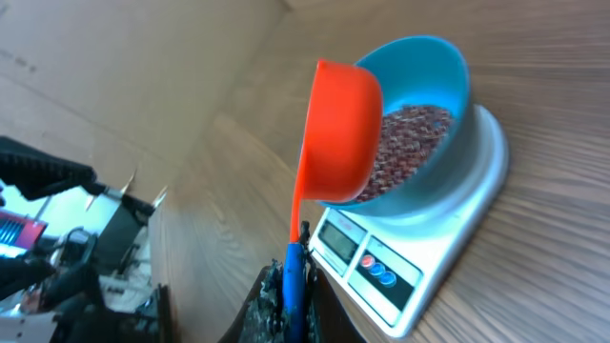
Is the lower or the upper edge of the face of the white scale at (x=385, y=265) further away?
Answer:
upper
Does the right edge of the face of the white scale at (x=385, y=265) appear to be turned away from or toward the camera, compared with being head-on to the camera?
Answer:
toward
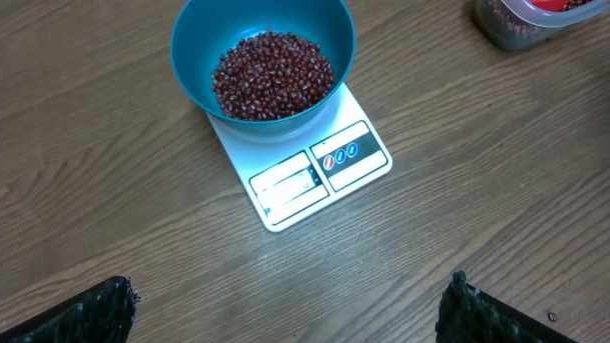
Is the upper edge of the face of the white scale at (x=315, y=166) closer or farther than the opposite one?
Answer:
farther
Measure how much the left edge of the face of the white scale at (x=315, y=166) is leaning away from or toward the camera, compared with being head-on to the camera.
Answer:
6 deg toward
